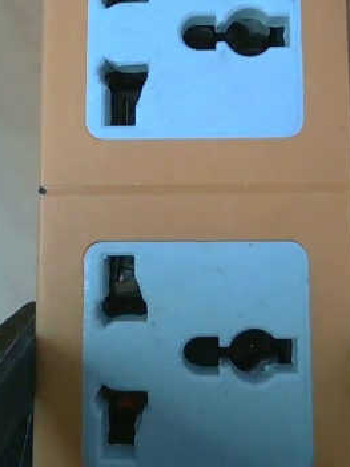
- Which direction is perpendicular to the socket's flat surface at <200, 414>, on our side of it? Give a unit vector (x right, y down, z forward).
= (-0.05, 0.05, -1.00)
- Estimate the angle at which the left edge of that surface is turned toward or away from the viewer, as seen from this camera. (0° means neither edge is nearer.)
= 0°
